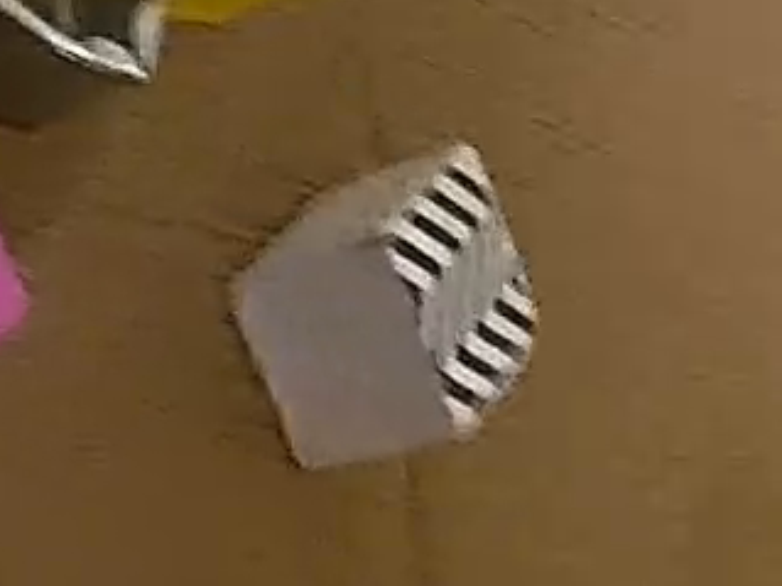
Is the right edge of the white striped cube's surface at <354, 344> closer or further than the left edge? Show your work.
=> Normal (right, down, forward): [-0.44, 0.40, -0.80]
Result: closer
